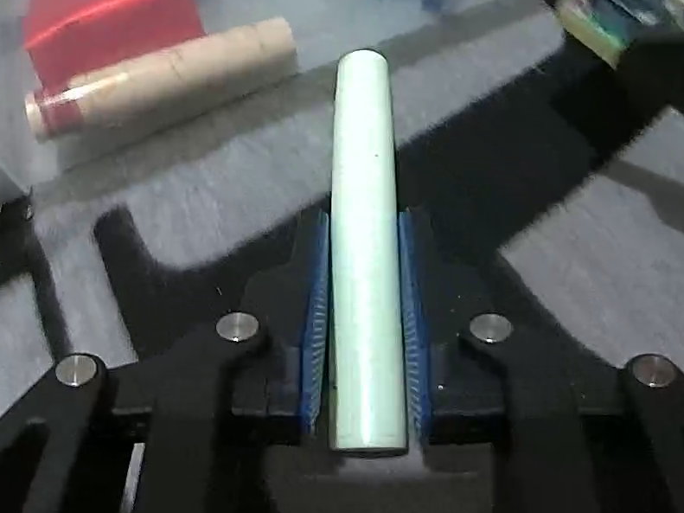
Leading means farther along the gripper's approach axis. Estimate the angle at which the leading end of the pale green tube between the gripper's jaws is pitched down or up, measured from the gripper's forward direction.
Up by 28°.
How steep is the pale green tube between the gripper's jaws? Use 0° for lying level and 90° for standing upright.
6°.
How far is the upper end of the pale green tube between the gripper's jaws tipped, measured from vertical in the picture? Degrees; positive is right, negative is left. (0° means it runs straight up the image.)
-1
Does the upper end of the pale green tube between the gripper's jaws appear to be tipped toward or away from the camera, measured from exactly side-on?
Away from the camera.
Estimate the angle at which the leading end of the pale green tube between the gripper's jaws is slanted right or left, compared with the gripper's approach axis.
Left by 1°.
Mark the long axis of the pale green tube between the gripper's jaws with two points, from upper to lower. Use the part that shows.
<361, 51> and <370, 453>
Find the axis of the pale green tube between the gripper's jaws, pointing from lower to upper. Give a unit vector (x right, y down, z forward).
x=0.01, y=-0.87, z=0.49
